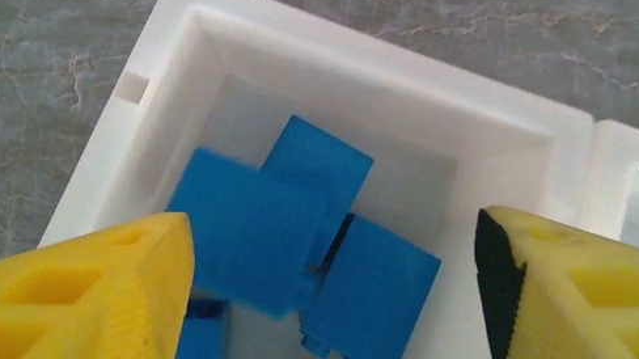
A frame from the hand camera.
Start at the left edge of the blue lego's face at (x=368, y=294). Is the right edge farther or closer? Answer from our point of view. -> farther
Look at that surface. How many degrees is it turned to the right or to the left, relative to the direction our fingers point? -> to the right by 10 degrees
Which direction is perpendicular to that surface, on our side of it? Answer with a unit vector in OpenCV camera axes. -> [0.10, -0.01, -0.99]
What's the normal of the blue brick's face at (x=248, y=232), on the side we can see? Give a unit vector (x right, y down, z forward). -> [0.19, 0.08, -0.98]
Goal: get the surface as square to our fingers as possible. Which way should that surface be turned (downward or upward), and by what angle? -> turn it downward by 36 degrees
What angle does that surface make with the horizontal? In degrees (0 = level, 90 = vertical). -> 10 degrees
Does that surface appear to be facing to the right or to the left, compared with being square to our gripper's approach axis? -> to the right
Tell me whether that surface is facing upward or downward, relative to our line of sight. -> downward
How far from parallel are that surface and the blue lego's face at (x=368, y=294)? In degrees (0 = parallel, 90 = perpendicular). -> 7 degrees
